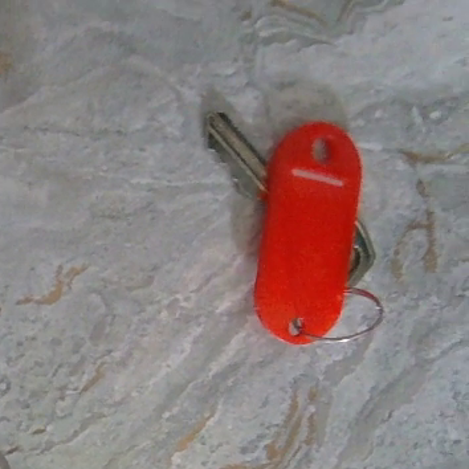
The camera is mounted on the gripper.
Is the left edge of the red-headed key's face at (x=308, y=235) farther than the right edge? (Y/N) N
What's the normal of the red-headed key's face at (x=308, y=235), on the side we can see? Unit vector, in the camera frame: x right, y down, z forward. [0.48, -0.10, -0.87]
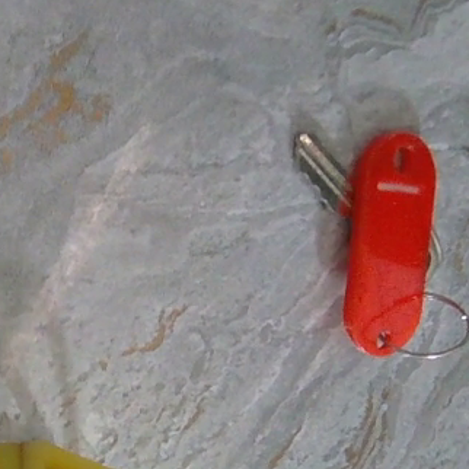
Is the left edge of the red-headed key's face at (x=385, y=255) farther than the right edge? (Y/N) N
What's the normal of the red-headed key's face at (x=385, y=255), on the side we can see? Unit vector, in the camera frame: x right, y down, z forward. [0.62, 0.05, -0.78]
